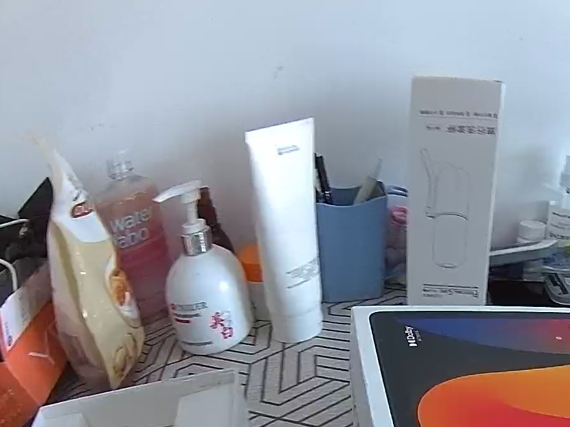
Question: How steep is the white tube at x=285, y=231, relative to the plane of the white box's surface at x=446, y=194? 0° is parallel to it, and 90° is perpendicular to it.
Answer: 5 deg

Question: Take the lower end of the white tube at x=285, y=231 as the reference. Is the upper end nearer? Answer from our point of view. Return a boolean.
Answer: true

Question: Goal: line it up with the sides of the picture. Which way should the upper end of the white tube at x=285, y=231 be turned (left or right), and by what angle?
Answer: turn it right by 4 deg

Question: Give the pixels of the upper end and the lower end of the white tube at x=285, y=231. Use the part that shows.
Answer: x=282, y=121 and x=297, y=341

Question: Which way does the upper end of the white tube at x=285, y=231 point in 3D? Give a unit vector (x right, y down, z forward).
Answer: [-0.09, -0.98, -0.20]

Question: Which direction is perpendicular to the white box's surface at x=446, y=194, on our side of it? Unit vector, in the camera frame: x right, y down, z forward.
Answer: [-0.38, 0.30, -0.87]

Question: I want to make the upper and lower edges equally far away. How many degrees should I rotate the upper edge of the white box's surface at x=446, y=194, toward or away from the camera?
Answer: turn it away from the camera by 15 deg

